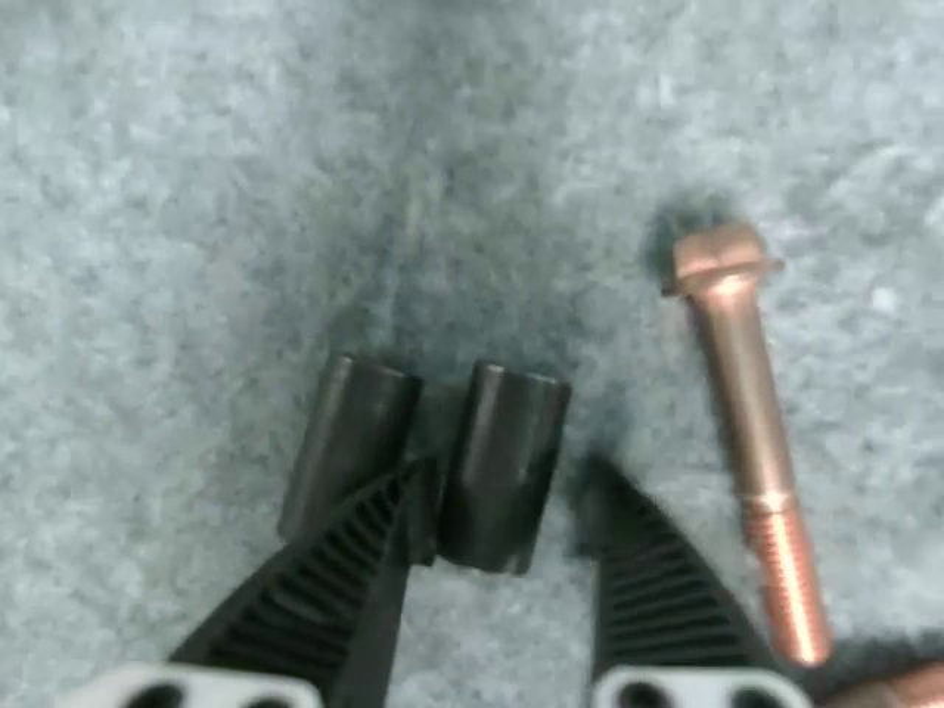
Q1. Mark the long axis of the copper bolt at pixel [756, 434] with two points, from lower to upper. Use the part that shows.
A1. [807, 664] and [710, 228]

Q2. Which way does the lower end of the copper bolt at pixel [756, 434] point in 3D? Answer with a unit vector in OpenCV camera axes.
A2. [0.22, 0.97, 0.01]

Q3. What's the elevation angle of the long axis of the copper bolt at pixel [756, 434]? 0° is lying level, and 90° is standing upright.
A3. 5 deg

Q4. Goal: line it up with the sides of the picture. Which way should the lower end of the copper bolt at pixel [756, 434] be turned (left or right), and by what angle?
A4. turn it 13 deg left

